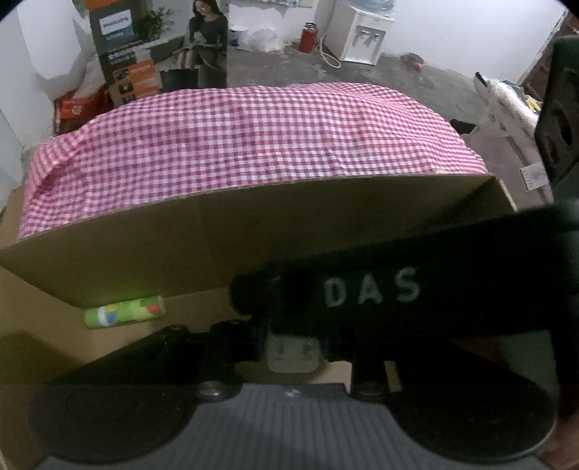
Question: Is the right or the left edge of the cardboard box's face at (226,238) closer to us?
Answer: the left edge

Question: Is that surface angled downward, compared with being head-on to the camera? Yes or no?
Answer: yes

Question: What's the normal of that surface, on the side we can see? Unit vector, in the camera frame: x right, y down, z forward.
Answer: x=0.25, y=0.84, z=-0.48

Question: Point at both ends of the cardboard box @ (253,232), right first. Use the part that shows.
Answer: (510,190) and (4,289)

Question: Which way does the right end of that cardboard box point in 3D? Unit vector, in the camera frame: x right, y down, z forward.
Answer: x=0.97, y=-0.19, z=0.15

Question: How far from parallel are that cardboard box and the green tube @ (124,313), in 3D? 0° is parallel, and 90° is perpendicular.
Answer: 7°

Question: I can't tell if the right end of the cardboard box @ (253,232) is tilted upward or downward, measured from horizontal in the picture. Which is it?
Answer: upward

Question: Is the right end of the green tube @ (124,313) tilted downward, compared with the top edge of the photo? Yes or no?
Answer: no

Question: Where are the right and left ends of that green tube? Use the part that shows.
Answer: (164,304) and (83,322)

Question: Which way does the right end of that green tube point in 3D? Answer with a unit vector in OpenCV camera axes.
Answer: x=0.94, y=-0.21, z=0.27

